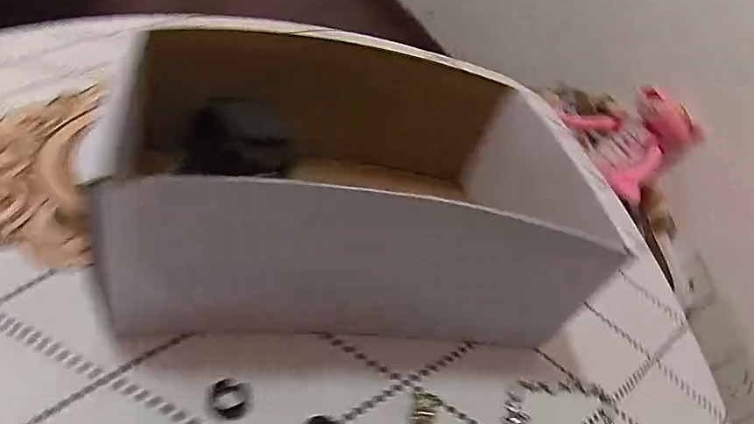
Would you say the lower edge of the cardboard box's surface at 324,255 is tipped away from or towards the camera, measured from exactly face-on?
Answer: Away
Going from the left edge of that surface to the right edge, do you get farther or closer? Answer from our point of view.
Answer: Farther
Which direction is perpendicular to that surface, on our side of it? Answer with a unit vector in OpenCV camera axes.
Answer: (0.20, 0.68, -0.70)
